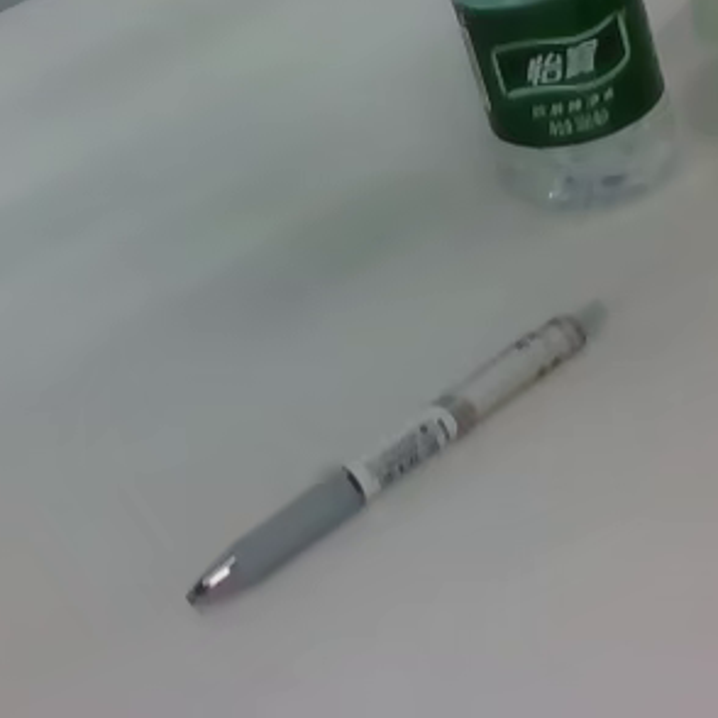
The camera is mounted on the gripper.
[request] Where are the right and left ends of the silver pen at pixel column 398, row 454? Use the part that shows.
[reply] column 603, row 308 and column 191, row 603
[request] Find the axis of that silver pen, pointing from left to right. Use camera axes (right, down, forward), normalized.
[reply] [0.78, -0.53, 0.33]
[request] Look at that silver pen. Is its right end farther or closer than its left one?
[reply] Farther.
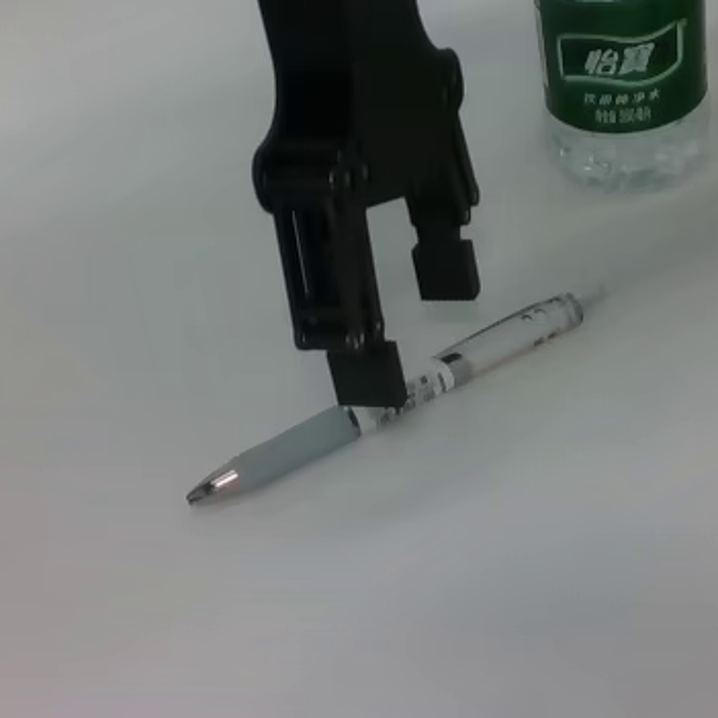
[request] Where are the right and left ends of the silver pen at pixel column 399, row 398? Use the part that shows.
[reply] column 603, row 294 and column 190, row 505
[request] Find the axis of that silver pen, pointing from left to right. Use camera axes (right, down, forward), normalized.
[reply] [0.88, -0.43, 0.22]
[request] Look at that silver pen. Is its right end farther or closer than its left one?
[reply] Farther.
